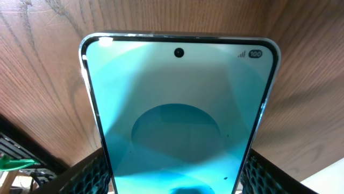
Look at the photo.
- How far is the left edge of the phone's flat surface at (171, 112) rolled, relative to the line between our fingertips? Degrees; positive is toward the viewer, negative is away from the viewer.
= -2
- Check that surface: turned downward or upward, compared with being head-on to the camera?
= Downward
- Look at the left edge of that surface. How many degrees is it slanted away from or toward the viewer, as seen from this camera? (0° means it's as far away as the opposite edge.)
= Away from the viewer by 3°
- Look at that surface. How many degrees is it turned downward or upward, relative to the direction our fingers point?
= Downward by 3°
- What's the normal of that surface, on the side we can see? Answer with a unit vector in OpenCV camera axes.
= x=-0.04, y=0.49, z=-0.87
